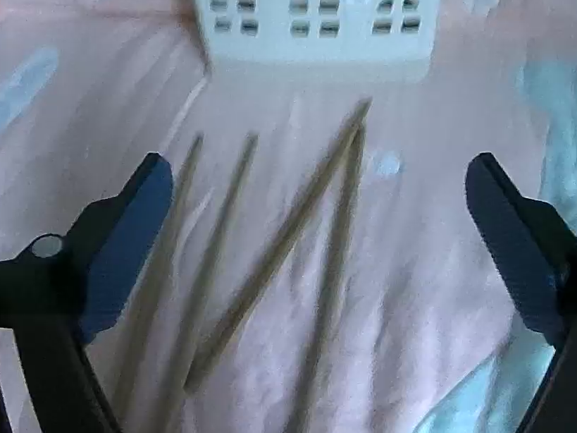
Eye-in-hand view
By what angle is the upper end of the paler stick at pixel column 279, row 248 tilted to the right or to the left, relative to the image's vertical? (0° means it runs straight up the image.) 32 deg to the right
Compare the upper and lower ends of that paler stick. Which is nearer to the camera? the lower end
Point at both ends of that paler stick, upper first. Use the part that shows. column 368, row 99 and column 184, row 389
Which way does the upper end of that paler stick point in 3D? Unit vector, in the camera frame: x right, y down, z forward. (0.47, -0.75, 0.46)
